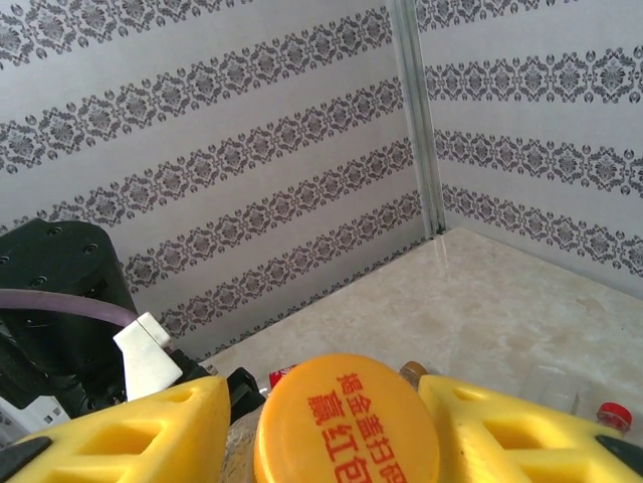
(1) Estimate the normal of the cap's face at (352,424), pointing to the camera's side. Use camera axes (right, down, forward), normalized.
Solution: x=0.03, y=-0.75, z=-0.66
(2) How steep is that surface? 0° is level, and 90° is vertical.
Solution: 22 degrees.
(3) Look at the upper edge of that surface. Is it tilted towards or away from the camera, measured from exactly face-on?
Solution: Away.
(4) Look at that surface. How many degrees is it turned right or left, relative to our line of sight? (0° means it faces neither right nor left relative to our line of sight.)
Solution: 5 degrees right.
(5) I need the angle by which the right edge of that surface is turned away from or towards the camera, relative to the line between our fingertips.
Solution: 2 degrees away.
